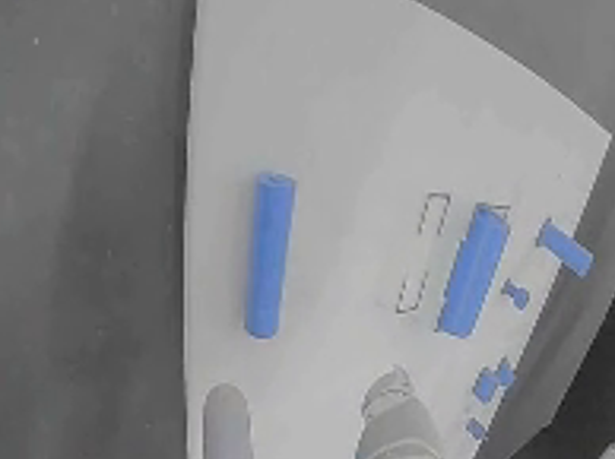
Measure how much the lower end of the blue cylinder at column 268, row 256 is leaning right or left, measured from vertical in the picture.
left by 6 deg

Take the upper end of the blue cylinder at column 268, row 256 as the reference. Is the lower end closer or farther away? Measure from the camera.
farther away

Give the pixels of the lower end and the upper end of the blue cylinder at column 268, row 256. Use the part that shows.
column 259, row 337 and column 277, row 174

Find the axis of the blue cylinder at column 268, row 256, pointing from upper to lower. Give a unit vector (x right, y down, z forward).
[-0.17, 0.91, 0.39]

